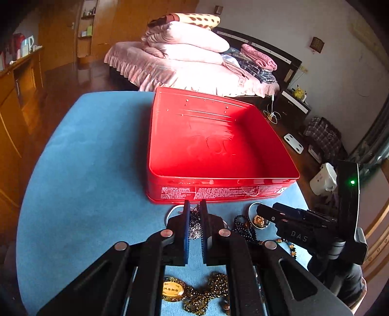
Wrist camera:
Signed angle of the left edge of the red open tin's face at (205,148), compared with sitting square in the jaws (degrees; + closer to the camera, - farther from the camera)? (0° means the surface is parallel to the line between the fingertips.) 14
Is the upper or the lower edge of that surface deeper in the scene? Upper.
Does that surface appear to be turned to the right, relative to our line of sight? Yep.
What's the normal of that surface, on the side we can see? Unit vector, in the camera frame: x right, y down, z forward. x=0.26, y=-0.63, z=-0.73
